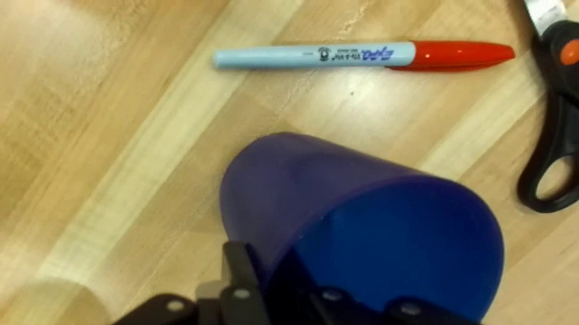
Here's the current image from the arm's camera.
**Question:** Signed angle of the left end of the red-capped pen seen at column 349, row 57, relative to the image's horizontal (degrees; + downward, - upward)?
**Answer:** 0

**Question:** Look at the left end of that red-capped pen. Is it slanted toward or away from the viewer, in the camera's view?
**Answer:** Toward the viewer

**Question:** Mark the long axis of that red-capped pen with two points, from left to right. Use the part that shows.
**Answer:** column 213, row 57 and column 514, row 55

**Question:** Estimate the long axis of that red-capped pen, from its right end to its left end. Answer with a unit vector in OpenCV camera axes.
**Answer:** [-0.95, 0.01, -0.32]

